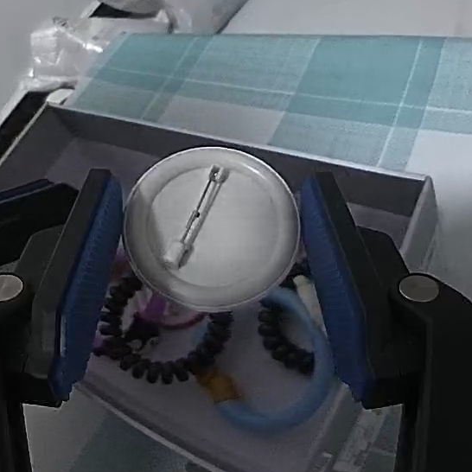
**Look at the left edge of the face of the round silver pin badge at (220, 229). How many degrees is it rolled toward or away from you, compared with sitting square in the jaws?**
0 degrees.

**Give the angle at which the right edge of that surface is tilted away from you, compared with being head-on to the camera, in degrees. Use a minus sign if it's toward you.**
1

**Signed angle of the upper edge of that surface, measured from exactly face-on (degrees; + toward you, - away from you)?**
-20

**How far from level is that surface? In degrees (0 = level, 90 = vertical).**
28 degrees.

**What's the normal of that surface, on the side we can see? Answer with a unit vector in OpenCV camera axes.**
(0.05, -0.33, -0.94)

